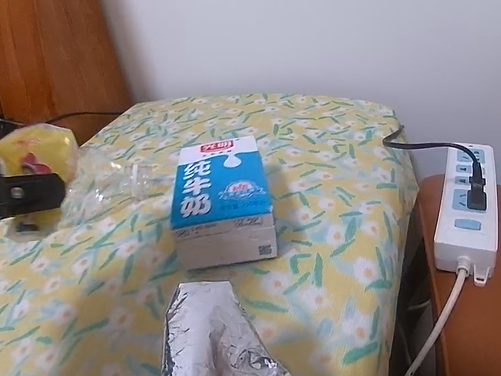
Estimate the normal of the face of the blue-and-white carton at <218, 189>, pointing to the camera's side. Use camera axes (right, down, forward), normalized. [-0.13, -0.82, -0.56]
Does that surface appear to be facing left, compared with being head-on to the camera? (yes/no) Yes
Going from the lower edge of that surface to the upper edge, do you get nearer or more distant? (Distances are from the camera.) More distant
